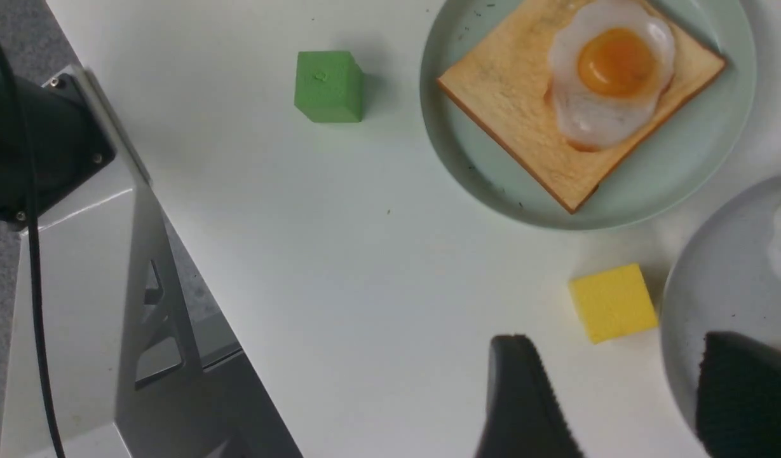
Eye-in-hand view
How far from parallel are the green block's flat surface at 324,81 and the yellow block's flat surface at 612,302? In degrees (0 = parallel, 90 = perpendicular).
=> 0 deg.
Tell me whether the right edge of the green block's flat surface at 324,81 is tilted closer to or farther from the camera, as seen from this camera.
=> Closer.
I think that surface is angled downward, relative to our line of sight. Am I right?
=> No.
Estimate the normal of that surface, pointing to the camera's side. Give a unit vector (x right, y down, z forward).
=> x=-0.22, y=-0.13, z=-0.97
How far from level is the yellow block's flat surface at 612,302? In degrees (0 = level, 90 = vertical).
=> 0 deg.
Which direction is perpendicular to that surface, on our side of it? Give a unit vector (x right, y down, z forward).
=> x=-0.23, y=-0.12, z=-0.97
